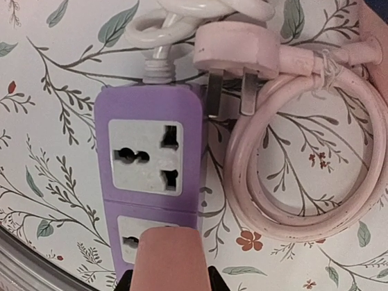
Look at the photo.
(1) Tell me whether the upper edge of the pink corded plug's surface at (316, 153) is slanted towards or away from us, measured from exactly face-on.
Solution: towards
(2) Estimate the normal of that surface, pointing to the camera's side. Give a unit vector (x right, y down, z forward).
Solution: [-0.15, 0.27, -0.95]
